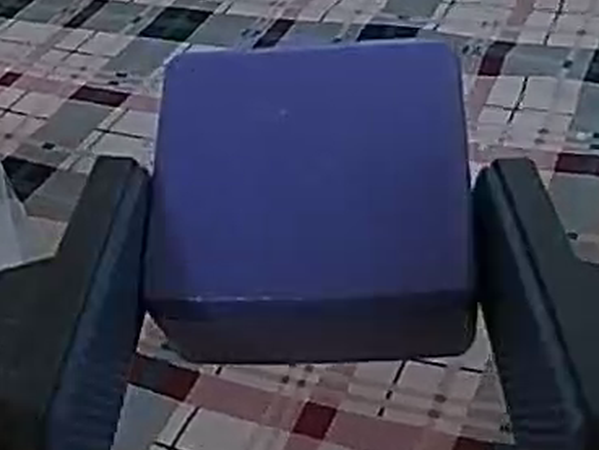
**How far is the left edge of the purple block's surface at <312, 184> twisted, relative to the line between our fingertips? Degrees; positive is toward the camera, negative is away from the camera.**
-8

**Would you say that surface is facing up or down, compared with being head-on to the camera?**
Up.

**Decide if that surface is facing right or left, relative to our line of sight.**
Left.

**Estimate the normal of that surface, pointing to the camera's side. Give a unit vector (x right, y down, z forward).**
x=-0.14, y=-0.44, z=-0.89

